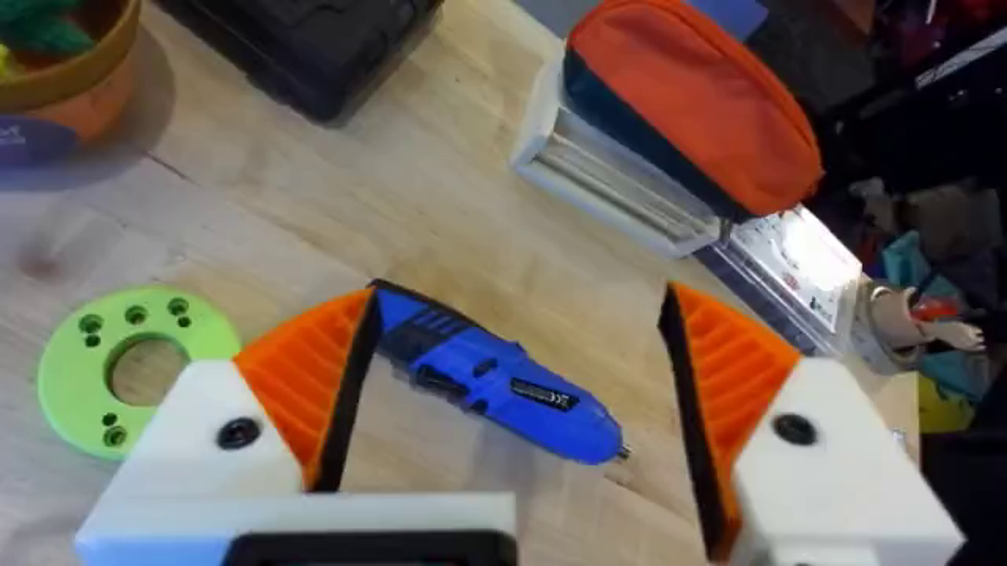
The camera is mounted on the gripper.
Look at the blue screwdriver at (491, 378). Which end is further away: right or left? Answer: right
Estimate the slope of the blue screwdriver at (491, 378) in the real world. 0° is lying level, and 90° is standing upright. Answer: 4 deg
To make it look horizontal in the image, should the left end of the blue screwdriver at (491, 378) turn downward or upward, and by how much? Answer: turn it 30 deg down
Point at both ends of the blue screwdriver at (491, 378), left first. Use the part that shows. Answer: (359, 303) and (627, 456)
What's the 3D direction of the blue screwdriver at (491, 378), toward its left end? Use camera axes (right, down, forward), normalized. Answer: [-0.83, -0.51, -0.20]
